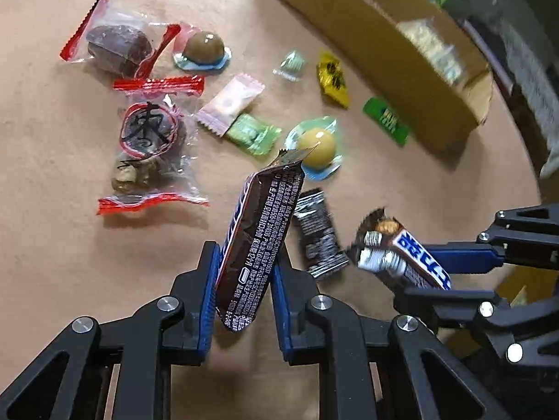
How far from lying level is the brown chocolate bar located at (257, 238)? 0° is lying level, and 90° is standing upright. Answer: 22 deg.
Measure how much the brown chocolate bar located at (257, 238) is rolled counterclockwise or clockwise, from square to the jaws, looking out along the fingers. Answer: 18 deg clockwise.
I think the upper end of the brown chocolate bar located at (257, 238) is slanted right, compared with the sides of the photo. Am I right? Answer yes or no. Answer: Yes.
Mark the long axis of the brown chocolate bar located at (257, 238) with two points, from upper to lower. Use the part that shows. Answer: (287, 145) and (225, 329)
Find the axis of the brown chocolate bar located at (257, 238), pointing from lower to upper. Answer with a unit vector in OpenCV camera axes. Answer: [0.31, -0.95, -0.04]
